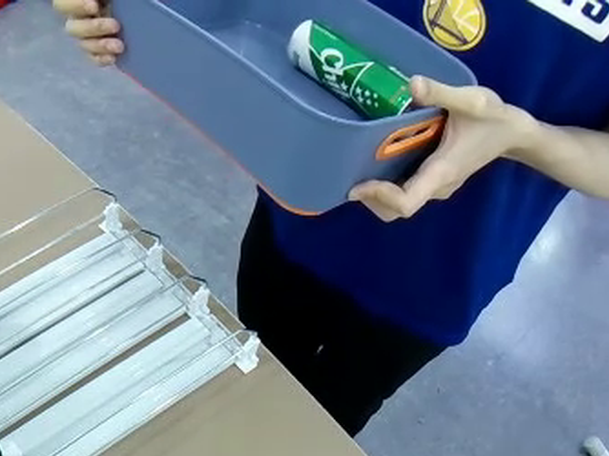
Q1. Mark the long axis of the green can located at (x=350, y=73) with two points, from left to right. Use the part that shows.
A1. (x=291, y=37) and (x=407, y=111)

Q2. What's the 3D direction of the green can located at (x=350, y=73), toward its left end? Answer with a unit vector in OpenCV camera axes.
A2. [-0.67, -0.59, 0.45]

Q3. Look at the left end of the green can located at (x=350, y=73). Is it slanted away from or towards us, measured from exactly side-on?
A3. Away

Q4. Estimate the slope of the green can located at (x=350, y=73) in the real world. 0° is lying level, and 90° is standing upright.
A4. 4 degrees

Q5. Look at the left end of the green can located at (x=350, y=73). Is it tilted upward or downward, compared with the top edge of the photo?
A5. Up

